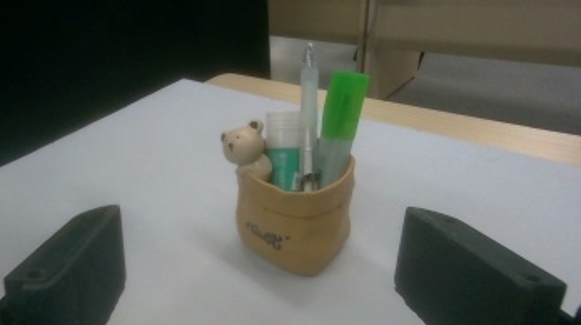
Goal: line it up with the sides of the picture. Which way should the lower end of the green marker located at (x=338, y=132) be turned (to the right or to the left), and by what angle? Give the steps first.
Ends: lower (x=325, y=188); upper (x=352, y=72)
Result: Turn it right by 13 degrees.
